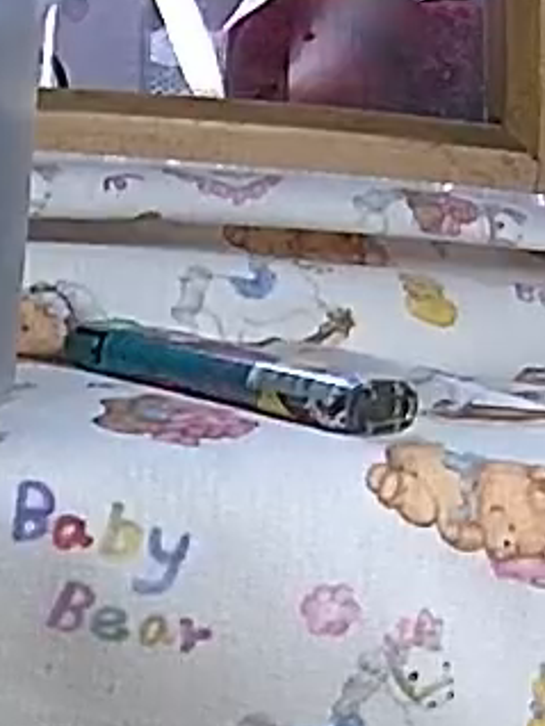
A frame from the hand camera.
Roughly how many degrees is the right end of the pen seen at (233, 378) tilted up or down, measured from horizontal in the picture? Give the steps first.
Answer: Ends: right (415, 426); left (50, 335)
Result: 14 degrees down
